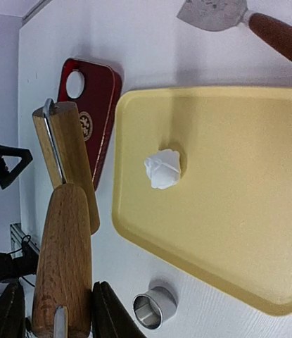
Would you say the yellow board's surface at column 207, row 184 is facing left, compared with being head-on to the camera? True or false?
true
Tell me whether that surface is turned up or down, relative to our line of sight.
down
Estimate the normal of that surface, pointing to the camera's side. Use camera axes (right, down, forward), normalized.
[-0.66, 0.09, -0.74]
